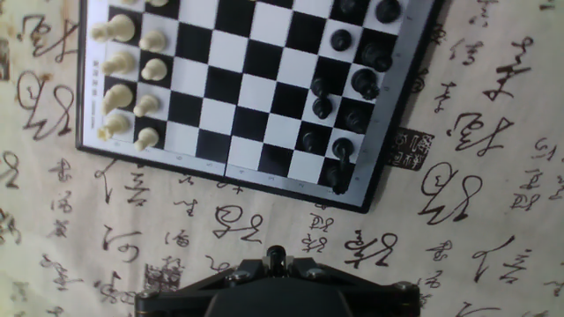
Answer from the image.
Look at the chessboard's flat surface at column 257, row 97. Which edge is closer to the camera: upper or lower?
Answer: the upper edge
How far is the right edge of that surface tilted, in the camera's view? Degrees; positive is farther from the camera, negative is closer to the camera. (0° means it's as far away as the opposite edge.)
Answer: -8
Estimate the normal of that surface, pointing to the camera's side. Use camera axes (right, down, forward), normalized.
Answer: (-0.07, 0.39, -0.92)
